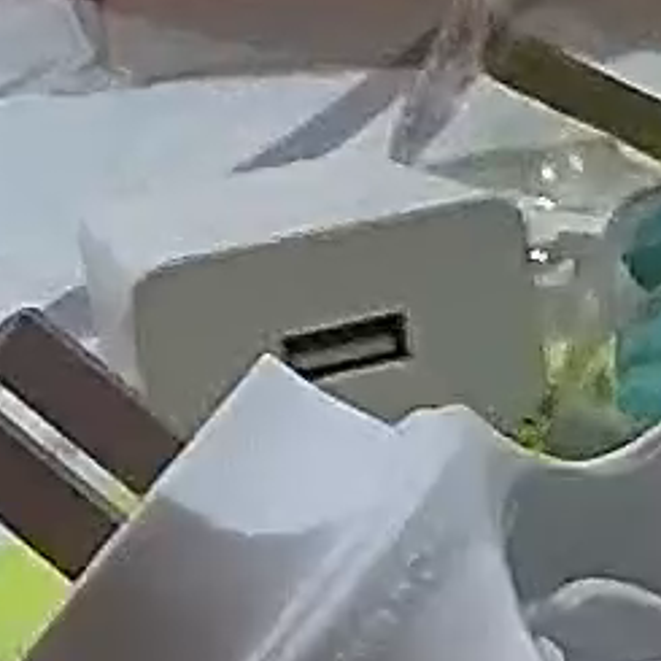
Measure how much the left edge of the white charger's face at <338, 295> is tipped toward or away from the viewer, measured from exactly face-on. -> Toward the viewer by 4°.
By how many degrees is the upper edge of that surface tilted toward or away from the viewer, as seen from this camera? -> Toward the viewer by 3°.
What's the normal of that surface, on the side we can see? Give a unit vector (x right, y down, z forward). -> (0.06, 0.08, -0.99)
